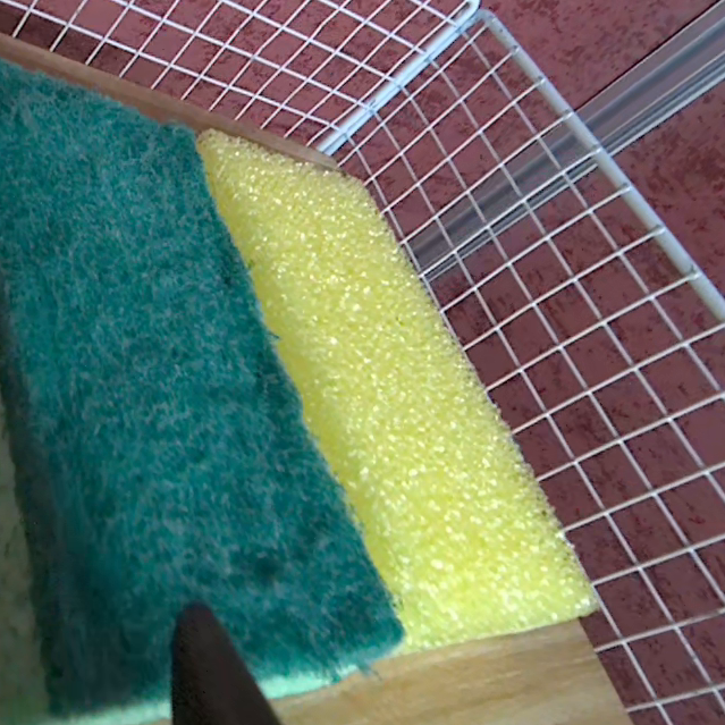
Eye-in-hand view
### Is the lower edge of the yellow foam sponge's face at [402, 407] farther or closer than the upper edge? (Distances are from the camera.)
closer

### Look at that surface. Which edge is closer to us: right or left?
left

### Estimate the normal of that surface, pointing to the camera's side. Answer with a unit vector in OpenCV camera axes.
(0.73, -0.50, -0.48)

